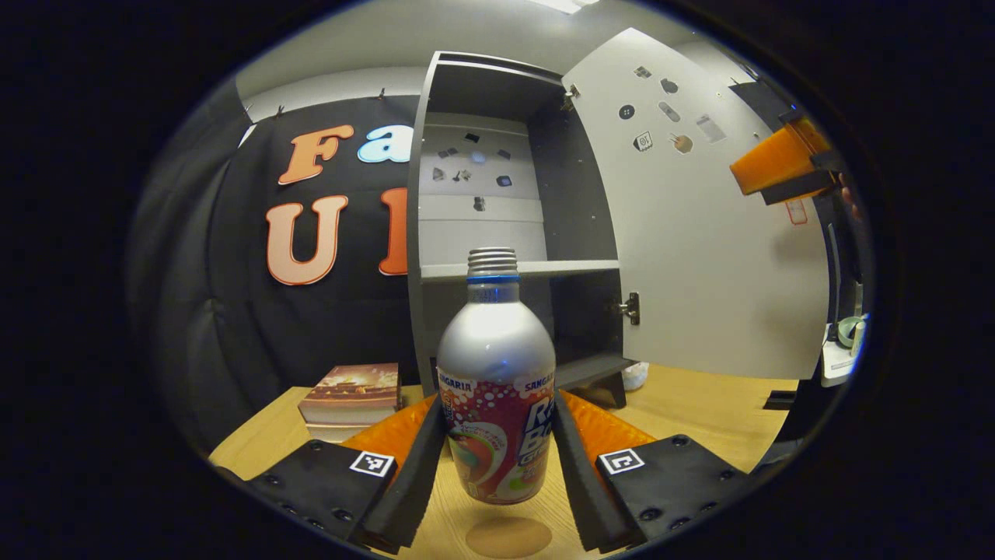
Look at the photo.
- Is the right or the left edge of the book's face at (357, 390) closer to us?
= The right edge.
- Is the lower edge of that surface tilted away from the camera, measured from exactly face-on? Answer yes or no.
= No.
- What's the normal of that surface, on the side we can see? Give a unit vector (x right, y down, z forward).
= (-0.08, -1.00, 0.01)
